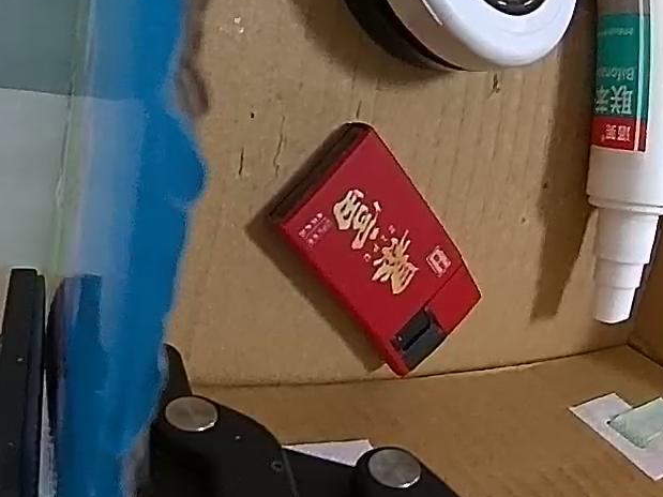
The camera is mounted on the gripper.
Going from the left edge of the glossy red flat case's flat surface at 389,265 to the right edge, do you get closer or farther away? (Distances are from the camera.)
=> Farther away
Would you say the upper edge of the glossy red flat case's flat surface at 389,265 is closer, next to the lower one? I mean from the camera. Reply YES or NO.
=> YES
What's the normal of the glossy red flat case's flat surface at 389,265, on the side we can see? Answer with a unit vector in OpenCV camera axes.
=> (0.48, 0.32, -0.82)
